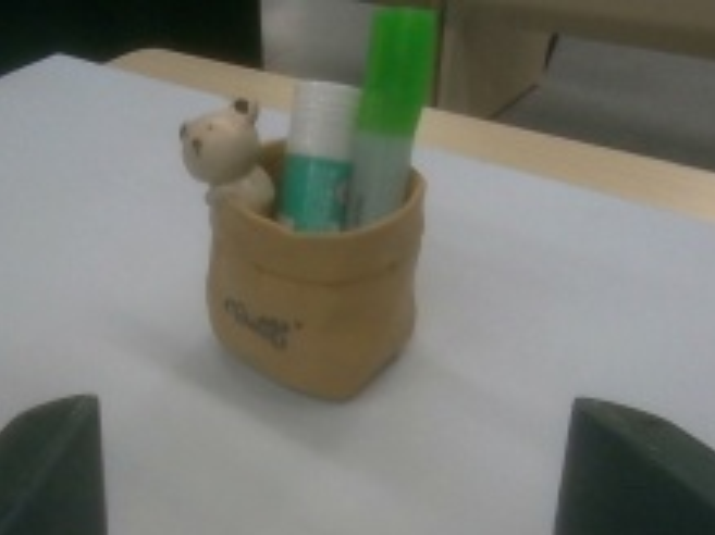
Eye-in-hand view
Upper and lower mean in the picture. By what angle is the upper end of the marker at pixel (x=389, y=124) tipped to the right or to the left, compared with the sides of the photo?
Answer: 10° to the right.
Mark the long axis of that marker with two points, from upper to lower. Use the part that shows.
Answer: (x=410, y=8) and (x=369, y=229)
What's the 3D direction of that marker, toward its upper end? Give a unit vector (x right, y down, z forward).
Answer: x=0.17, y=-0.97, z=-0.18
